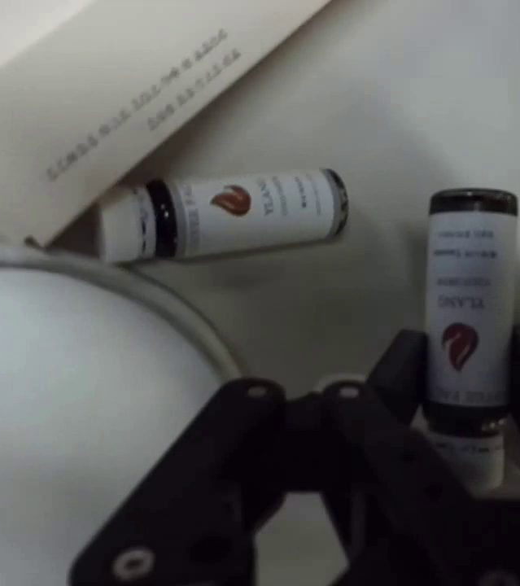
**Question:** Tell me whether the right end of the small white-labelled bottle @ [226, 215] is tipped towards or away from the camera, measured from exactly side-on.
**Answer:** Away.

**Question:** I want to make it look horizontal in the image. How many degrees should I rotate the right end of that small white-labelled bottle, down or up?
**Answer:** Turn it down by 6°.

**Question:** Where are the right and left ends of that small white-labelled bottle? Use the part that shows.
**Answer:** [348, 202] and [93, 229]

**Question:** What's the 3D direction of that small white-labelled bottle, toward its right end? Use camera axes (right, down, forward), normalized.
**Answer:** x=0.92, y=-0.17, z=0.36

